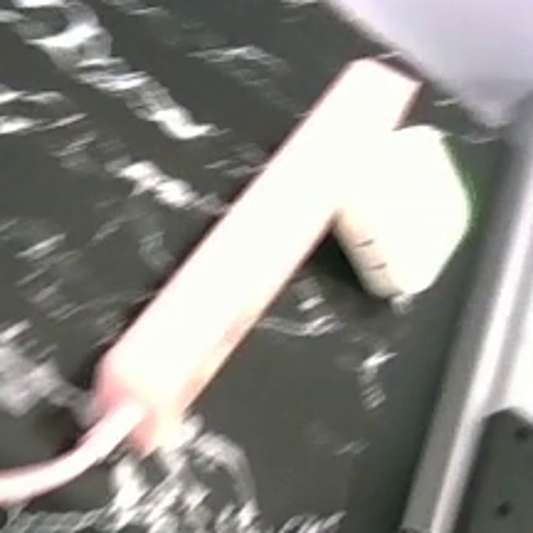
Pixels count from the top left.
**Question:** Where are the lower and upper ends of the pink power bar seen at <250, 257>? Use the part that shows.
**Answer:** <122, 437> and <389, 62>

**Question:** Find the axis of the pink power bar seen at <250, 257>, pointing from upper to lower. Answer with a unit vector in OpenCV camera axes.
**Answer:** [-0.43, 0.62, -0.65]

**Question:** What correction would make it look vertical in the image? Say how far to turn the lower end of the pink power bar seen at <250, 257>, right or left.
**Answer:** turn it 35° right

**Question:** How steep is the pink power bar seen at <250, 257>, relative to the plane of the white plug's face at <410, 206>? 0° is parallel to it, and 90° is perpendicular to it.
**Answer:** 4°

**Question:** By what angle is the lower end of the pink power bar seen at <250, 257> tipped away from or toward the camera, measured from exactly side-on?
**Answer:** 43° toward the camera

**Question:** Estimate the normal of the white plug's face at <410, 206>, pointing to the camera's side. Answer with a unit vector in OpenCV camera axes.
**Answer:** [0.68, -0.17, -0.71]

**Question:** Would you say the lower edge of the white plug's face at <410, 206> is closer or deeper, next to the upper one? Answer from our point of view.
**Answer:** closer

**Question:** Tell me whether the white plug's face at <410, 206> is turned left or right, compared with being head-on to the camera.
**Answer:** right

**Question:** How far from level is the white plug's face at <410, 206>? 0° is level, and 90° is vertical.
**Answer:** 16°

